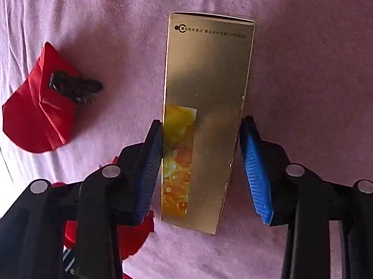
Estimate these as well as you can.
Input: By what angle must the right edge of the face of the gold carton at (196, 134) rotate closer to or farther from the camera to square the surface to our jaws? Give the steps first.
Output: Normal (right, down, forward): (-0.24, 0.52, -0.82)
Line between the fingertips: (1.00, 0.01, -0.05)
Result: Turn it 11° farther from the camera
